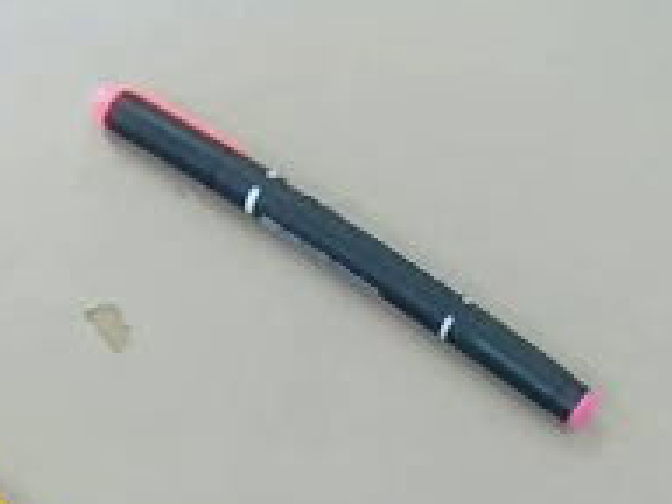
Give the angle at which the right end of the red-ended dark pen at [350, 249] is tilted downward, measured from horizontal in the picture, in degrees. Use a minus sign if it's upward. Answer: 33
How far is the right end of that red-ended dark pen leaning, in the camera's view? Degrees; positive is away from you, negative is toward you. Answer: -19
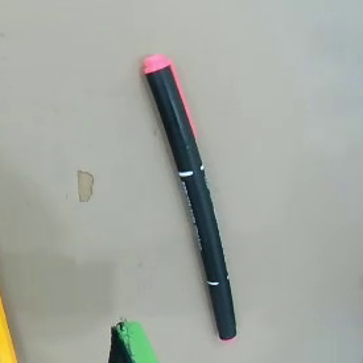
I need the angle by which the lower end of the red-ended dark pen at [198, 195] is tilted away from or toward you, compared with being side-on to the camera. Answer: 20 deg away from me
